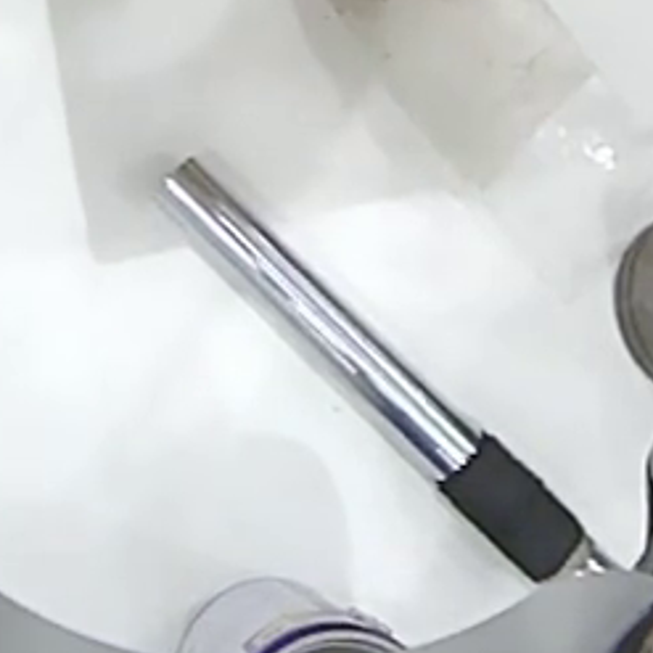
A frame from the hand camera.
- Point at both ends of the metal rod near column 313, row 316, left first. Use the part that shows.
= column 167, row 175 and column 467, row 465
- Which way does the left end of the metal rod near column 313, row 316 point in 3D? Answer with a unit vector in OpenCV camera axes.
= (-0.74, -0.67, -0.07)
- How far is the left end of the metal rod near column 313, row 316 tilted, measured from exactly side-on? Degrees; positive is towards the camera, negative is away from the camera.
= 3
